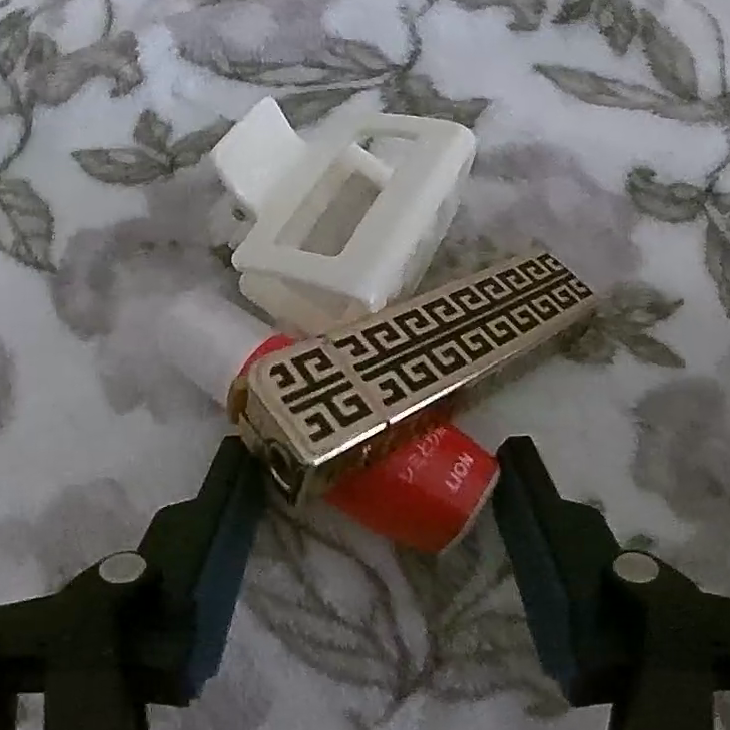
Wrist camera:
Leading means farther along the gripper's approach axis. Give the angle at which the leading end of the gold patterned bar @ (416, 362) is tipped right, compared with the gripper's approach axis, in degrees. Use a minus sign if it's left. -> 51
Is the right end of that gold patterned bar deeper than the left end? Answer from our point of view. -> yes
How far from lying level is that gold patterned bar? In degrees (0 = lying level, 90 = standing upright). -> 21°
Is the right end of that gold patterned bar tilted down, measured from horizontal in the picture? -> no
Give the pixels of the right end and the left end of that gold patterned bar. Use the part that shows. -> (581, 272) and (248, 447)
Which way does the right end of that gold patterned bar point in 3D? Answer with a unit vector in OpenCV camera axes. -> (0.77, -0.38, 0.52)
